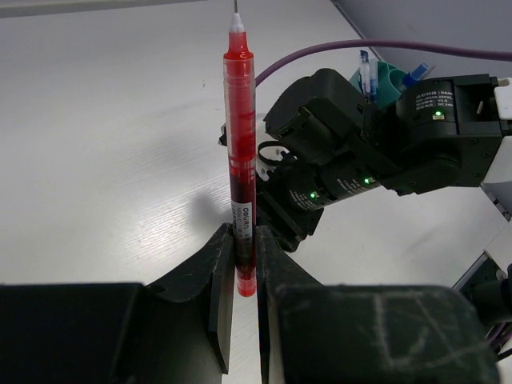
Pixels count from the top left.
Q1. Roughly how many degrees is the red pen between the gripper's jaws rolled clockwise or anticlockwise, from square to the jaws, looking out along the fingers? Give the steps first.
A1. Ends: upper (237, 0); lower (247, 296)
Axis, lower to upper (right, down, forward): x=-0.01, y=-0.81, z=-0.59
Fingers: x=0.00, y=-0.77, z=0.64
Result: 0°

